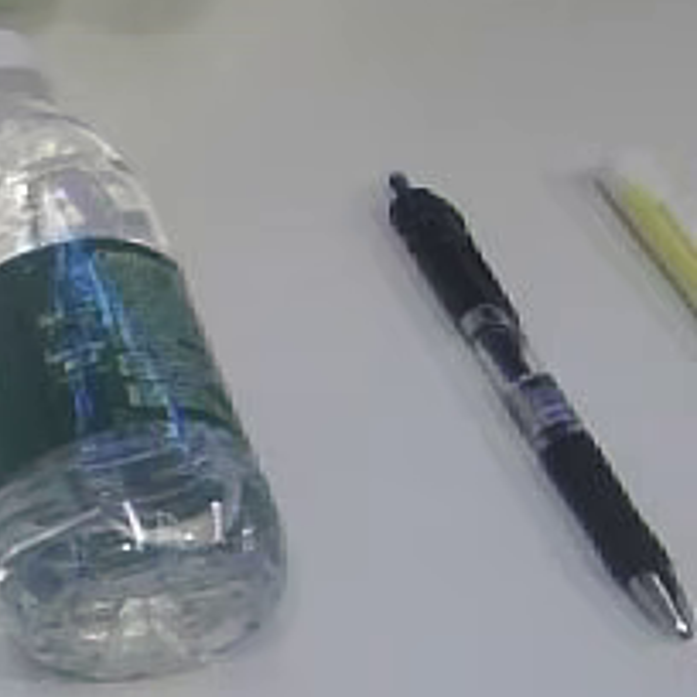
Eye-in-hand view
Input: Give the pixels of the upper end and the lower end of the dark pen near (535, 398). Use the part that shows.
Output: (399, 173) and (680, 640)
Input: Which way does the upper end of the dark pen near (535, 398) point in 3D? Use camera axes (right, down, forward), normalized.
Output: x=-0.37, y=-0.76, z=0.54
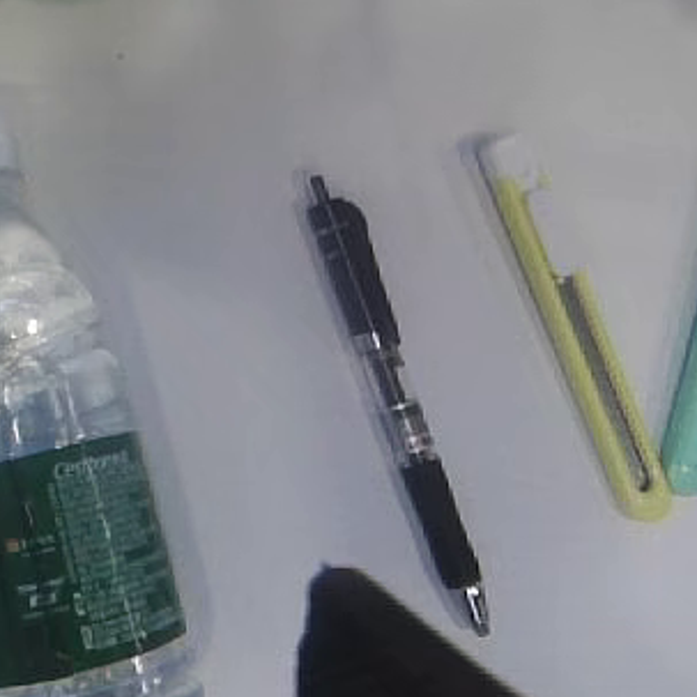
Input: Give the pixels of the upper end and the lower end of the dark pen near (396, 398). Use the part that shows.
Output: (319, 173) and (479, 637)
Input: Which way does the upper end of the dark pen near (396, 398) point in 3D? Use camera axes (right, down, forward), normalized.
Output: x=-0.31, y=-0.95, z=0.02
